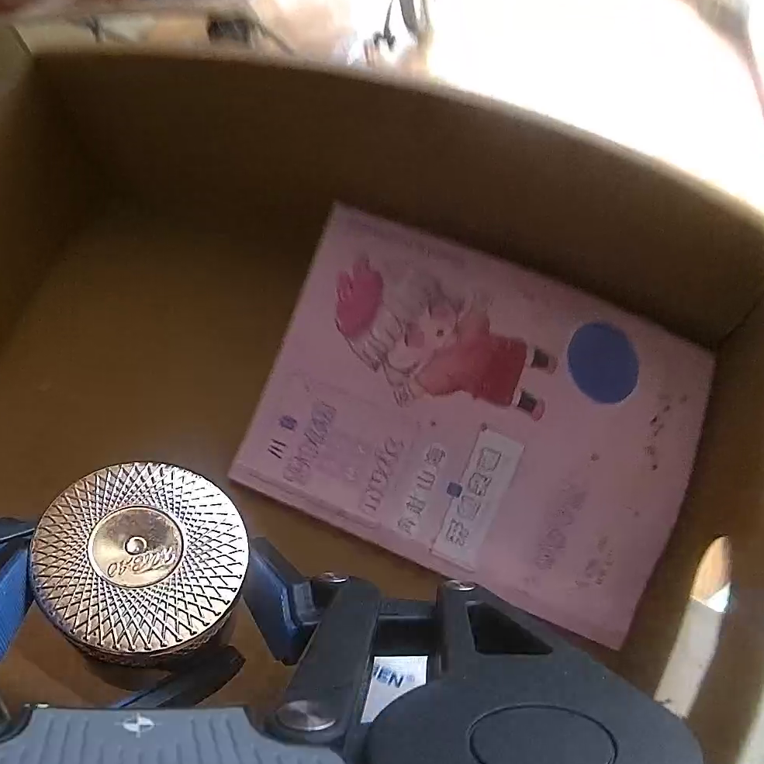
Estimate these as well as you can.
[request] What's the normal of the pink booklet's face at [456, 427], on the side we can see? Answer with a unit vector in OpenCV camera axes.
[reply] [-0.07, -0.21, -0.98]
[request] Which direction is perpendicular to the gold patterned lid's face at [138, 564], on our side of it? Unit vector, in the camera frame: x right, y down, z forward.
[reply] [0.16, -0.67, -0.73]
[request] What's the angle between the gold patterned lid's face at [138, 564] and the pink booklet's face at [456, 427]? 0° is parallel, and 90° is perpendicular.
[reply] 33 degrees.
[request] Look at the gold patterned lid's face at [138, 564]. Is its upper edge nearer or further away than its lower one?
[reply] Further away.
